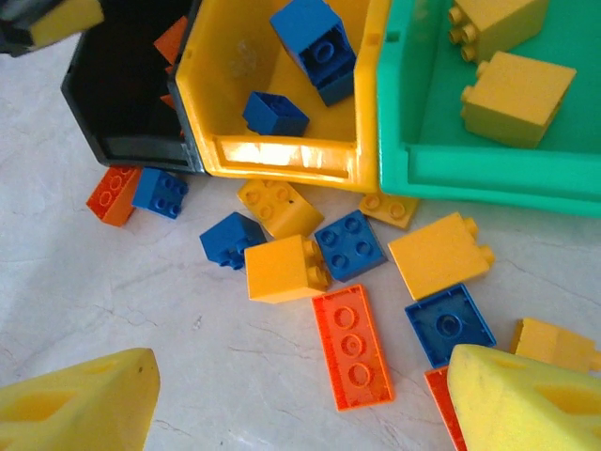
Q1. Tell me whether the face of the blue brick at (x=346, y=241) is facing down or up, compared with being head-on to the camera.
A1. up

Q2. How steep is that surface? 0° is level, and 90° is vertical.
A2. 1 degree

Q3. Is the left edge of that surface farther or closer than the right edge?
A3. farther

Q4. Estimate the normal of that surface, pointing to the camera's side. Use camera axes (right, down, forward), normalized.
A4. x=-0.38, y=-0.24, z=-0.89

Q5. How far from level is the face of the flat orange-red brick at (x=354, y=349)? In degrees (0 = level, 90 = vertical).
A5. 3 degrees

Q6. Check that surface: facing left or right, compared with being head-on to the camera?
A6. left

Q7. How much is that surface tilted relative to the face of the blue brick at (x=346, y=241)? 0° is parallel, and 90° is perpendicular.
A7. 5 degrees

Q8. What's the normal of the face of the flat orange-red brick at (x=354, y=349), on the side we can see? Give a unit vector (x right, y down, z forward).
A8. x=-0.41, y=-0.30, z=-0.86

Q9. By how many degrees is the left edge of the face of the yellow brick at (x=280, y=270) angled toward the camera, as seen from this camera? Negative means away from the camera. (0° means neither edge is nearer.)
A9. -27

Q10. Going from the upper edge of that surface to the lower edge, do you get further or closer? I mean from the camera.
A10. closer

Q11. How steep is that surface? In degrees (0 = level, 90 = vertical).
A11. 1 degree

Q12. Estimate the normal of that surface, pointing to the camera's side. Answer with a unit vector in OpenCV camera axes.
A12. x=-0.40, y=-0.26, z=-0.88

